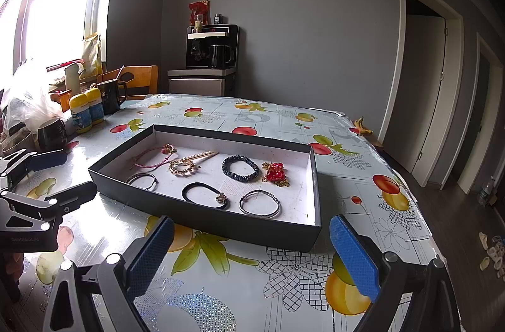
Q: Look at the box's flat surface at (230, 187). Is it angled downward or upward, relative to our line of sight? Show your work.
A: Normal (right, down, forward): (0.07, -0.84, -0.54)
Result: Up.
